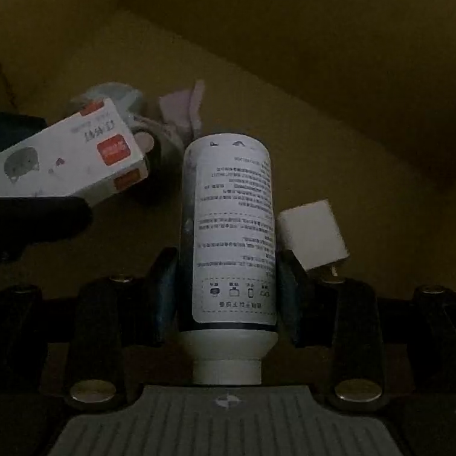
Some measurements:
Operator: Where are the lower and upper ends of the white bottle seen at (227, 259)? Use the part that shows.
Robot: (228, 385) and (225, 133)
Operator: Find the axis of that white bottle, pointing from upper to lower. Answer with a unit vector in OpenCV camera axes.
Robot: (0.01, 0.95, -0.32)
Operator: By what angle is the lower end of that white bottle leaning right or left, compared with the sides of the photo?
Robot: 1° right
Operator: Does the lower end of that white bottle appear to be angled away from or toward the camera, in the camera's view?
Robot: Toward
